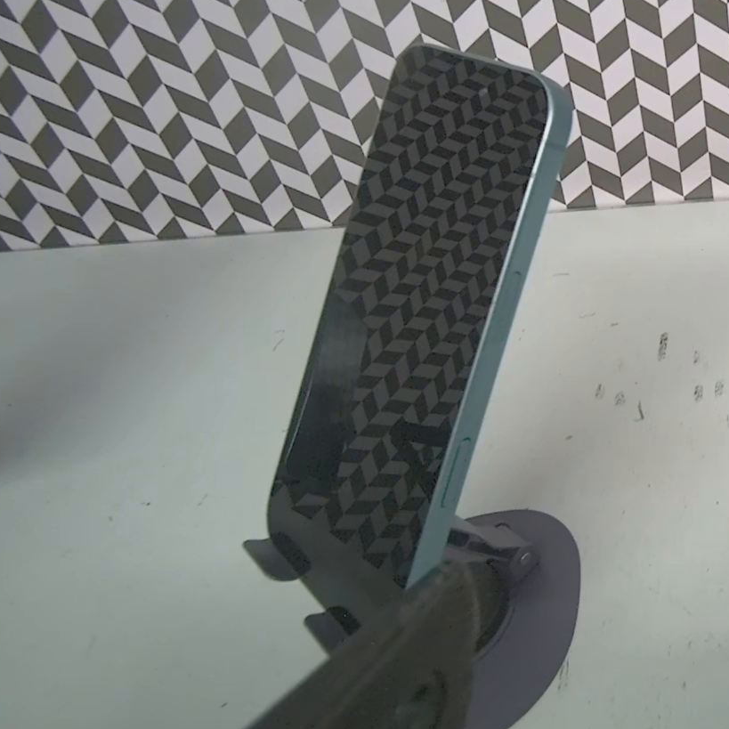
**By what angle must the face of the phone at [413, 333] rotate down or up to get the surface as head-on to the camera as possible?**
turn it 4 deg down

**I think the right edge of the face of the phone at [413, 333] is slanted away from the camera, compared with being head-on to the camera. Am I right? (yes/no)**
no

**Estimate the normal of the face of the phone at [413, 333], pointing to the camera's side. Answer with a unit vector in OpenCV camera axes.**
[-0.86, -0.01, -0.52]

